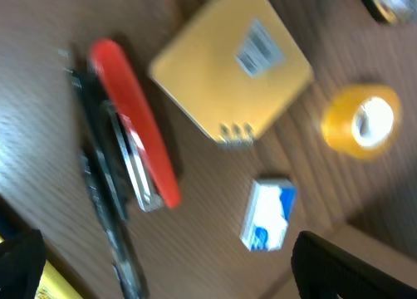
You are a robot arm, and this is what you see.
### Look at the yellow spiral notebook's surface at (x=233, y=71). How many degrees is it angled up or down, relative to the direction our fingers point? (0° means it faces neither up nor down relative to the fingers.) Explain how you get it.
Normal (right, down, forward): x=0.39, y=0.26, z=-0.88
Fingers: x=-0.13, y=-0.44, z=0.89
Result: 11° up

